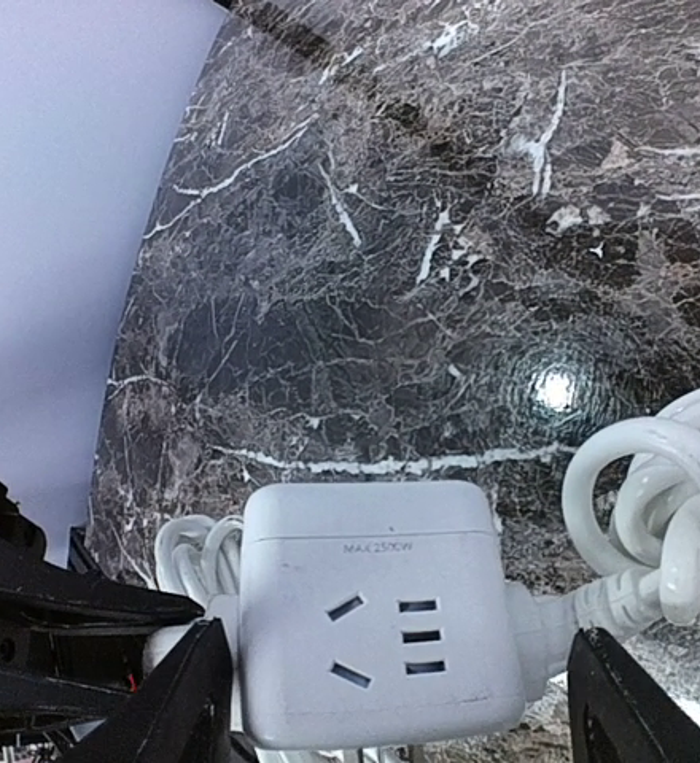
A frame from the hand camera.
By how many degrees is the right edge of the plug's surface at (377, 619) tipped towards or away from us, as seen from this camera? 4 degrees away from us
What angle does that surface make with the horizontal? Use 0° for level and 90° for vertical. 52 degrees
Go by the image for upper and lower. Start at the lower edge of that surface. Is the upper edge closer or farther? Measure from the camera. Farther
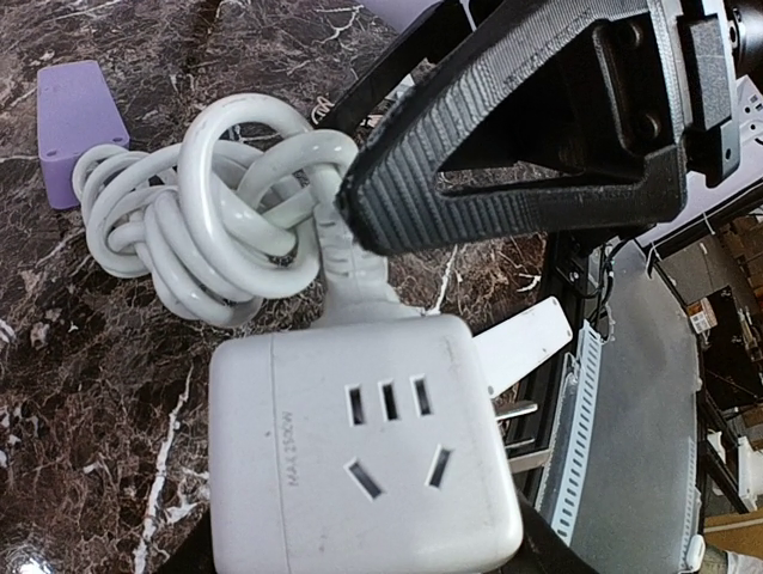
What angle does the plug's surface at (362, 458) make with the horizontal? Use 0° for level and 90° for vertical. 29 degrees
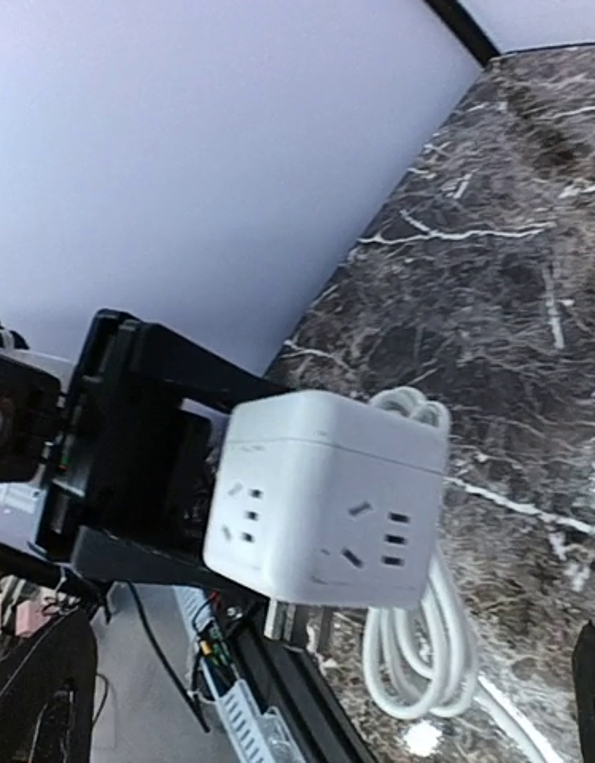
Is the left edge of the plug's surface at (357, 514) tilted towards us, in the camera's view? Yes
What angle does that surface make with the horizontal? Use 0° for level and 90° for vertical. 78 degrees
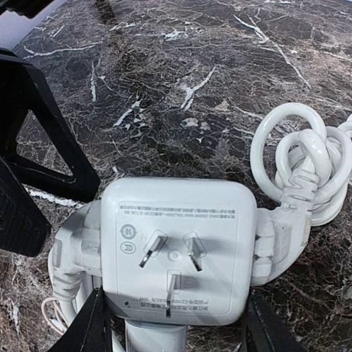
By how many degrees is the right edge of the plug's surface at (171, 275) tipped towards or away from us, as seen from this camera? 5 degrees towards us
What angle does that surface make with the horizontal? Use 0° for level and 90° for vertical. 26 degrees
